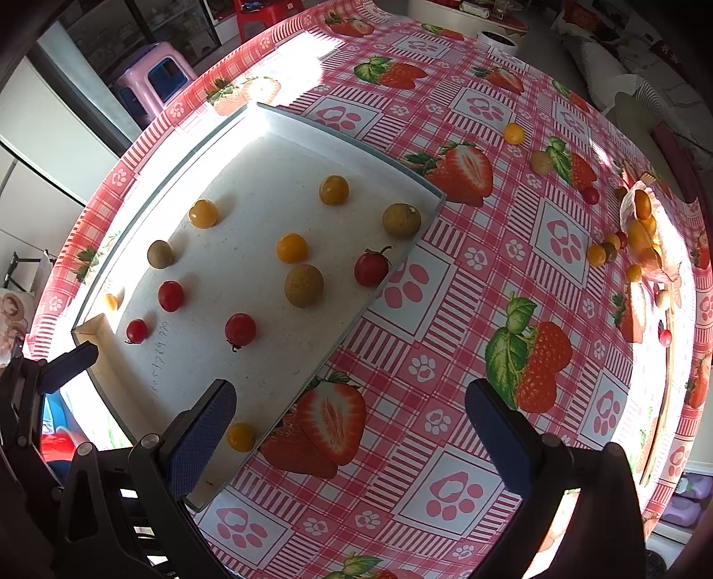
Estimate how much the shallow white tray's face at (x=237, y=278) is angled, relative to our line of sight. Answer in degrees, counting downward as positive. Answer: -18
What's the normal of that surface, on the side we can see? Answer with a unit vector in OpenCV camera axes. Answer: (-0.01, -0.25, -0.97)
